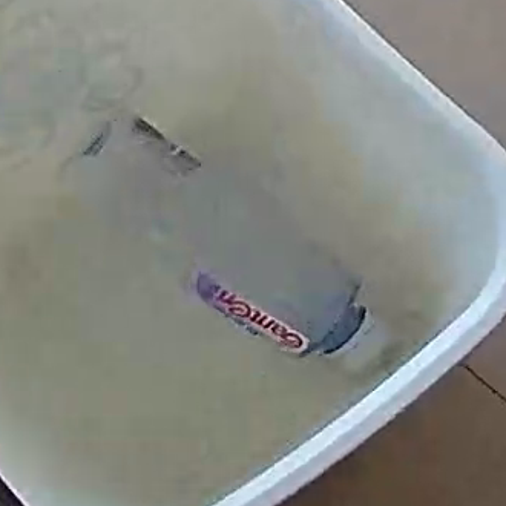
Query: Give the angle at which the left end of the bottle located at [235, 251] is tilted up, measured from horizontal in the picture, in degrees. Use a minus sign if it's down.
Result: 39
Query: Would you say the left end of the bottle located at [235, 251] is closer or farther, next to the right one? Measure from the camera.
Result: Farther.
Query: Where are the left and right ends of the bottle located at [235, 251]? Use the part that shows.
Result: [96, 130] and [384, 359]
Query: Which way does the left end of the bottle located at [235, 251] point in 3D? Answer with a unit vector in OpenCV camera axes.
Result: x=-0.71, y=-0.61, z=0.36
